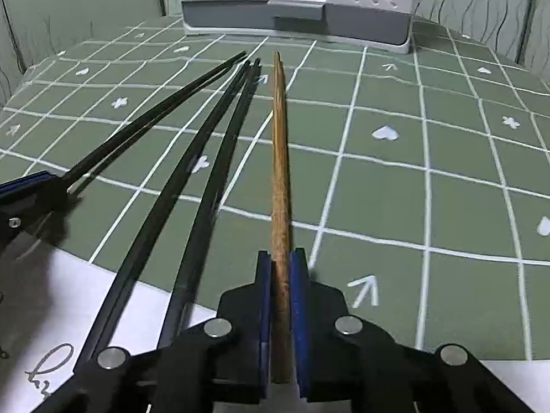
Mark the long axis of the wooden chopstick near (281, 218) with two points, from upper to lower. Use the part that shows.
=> (278, 52) and (282, 382)
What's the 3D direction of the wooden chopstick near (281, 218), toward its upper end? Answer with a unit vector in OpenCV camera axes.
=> (0.00, -0.73, 0.68)
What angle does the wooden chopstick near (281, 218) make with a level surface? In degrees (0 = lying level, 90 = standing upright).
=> 1 degree.
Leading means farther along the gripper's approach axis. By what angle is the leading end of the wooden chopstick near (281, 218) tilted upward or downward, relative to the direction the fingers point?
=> Up by 28 degrees.
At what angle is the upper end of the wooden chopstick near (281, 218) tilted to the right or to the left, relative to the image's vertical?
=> Left by 1 degree.
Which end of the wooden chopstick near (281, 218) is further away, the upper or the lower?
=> Upper.
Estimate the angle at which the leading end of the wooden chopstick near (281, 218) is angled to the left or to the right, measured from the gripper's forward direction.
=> 0 degrees.
